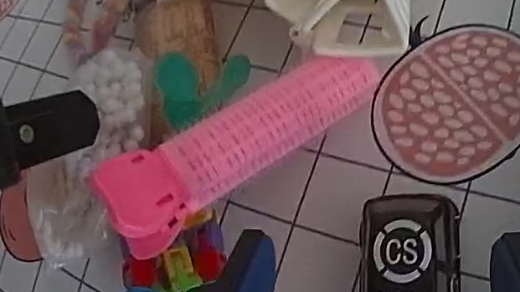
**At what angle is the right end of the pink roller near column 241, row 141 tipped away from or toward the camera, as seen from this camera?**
18° away

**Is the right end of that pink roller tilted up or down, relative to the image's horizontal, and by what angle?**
33° up

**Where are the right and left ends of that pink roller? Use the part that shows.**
column 371, row 58 and column 113, row 225

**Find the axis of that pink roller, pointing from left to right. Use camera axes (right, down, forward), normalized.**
x=0.79, y=-0.52, z=0.31

